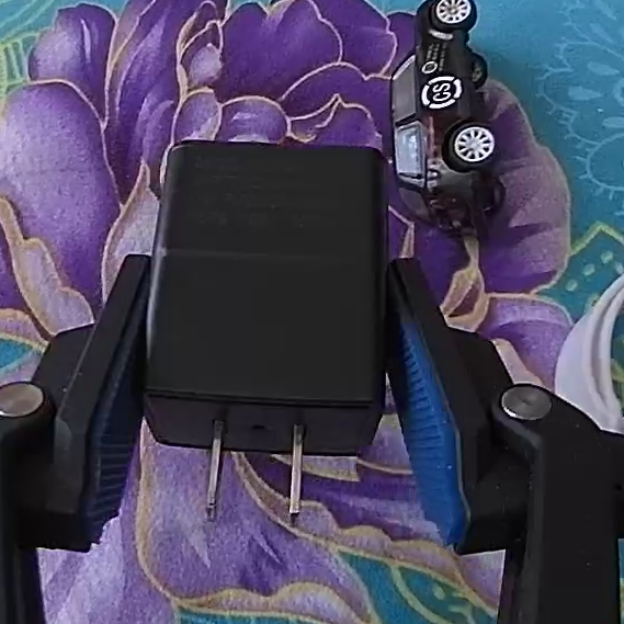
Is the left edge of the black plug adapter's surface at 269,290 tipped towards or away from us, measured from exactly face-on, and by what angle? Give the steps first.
Normal (right, down, forward): [0.08, -0.34, -0.94]
Result: 2° towards
